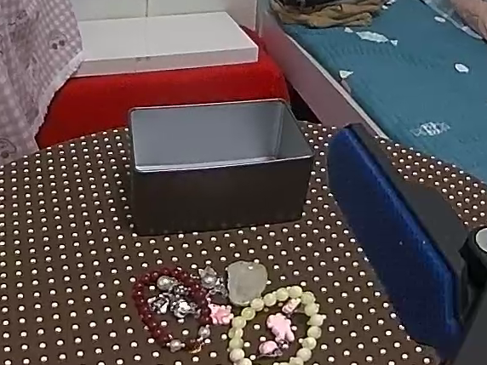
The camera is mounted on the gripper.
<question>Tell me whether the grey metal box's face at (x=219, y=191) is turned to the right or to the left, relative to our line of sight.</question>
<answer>to the right</answer>
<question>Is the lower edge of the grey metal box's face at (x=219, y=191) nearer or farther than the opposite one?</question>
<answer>farther</answer>
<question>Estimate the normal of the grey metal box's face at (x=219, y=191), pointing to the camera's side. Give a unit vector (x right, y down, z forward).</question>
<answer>[0.24, 0.62, -0.75]</answer>
